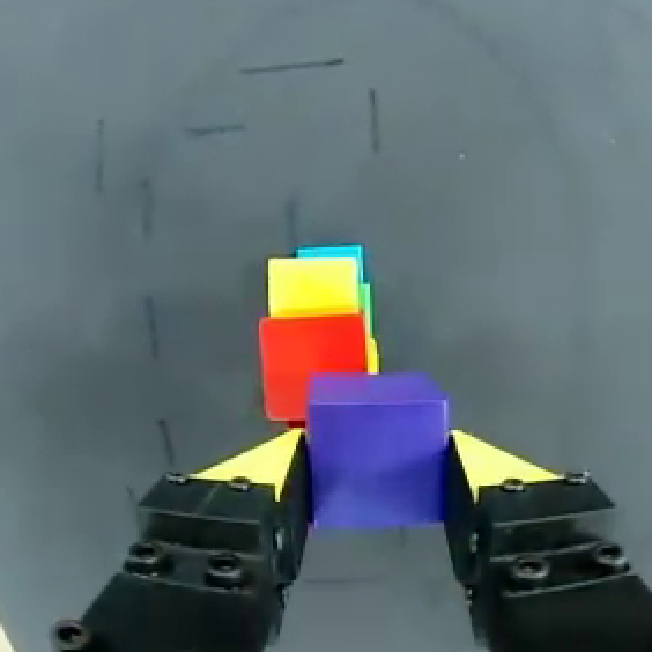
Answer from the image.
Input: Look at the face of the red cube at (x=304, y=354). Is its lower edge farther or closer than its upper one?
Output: farther
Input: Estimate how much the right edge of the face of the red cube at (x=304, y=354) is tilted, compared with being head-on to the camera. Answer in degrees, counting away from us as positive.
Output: -5
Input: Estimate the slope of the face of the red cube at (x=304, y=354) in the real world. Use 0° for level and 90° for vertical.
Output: 2 degrees
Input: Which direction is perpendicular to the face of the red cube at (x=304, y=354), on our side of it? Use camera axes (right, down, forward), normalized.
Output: [-0.04, 0.10, -0.99]
